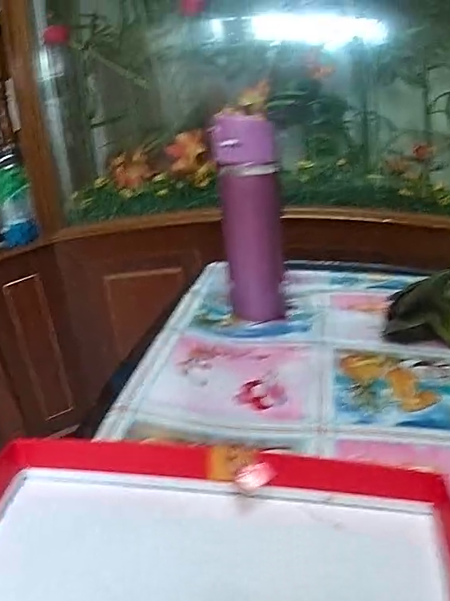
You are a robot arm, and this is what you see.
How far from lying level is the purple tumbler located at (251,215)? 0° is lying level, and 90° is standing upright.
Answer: 85 degrees
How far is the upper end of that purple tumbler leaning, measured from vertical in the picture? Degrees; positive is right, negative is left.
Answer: -5
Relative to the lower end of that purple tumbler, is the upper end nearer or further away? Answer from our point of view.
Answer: Nearer
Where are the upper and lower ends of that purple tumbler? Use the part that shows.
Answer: (241,111) and (259,322)
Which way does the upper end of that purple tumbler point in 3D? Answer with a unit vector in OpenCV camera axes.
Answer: x=-0.10, y=-0.93, z=-0.35
